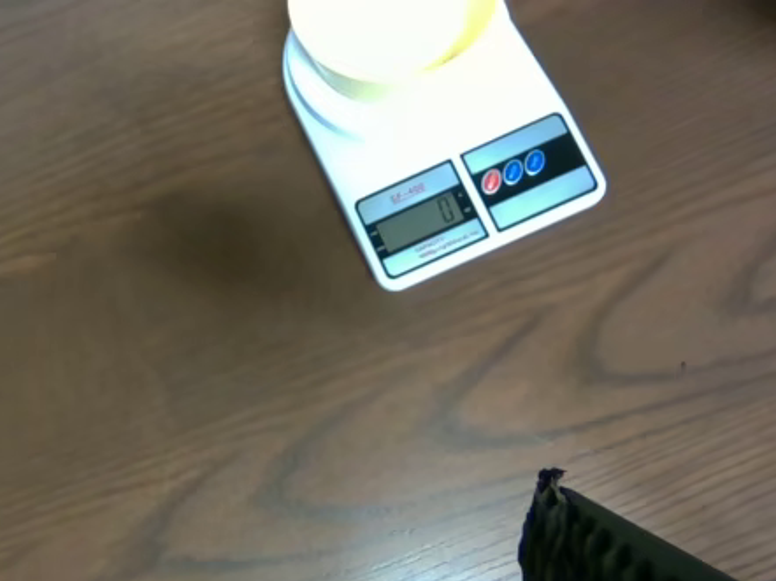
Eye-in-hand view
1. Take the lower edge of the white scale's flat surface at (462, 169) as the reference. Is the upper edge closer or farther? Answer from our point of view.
farther
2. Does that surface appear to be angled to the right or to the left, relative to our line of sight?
to the right
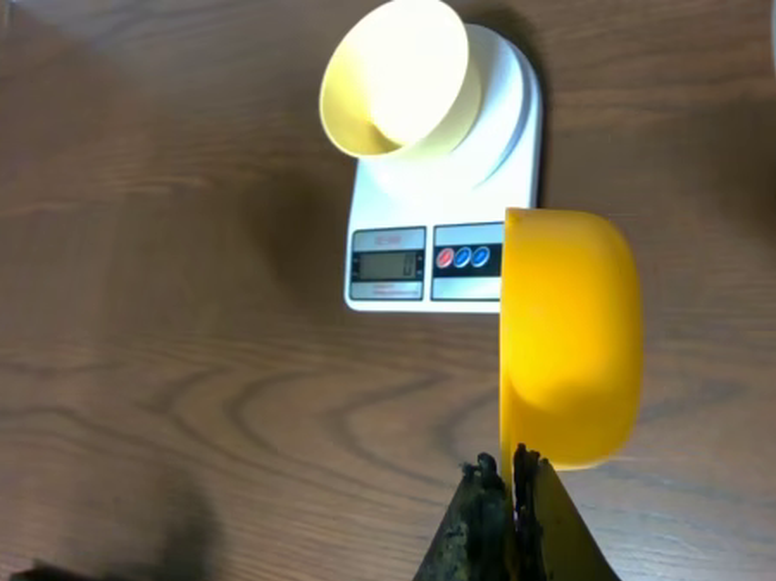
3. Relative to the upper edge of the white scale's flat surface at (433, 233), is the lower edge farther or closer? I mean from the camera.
closer
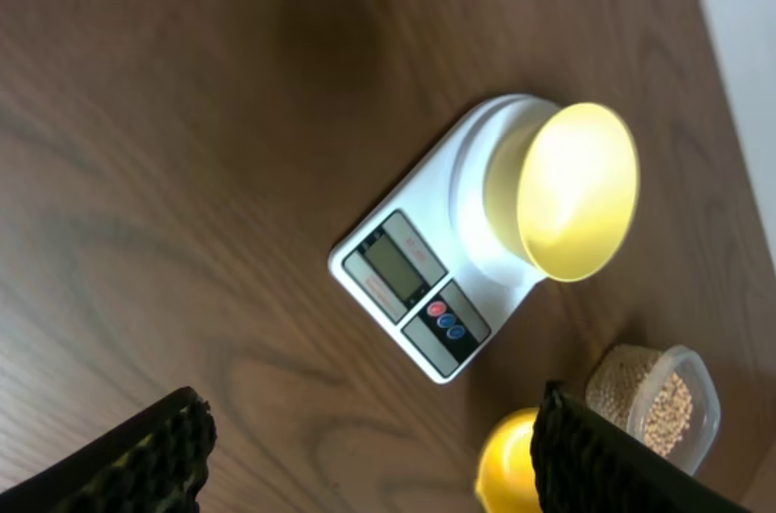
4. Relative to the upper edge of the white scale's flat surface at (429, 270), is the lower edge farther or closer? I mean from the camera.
farther
